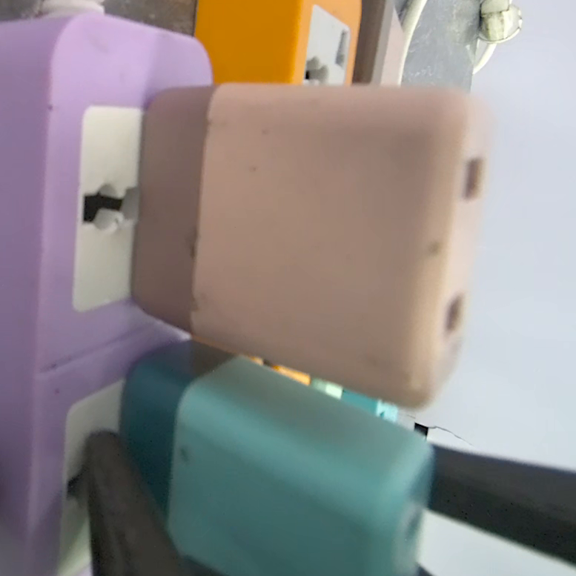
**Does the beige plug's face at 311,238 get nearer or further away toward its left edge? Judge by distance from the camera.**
Further away

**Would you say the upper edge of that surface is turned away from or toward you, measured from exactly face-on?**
Toward me

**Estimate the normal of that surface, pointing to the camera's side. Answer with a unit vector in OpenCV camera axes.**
x=-0.25, y=0.23, z=-0.94

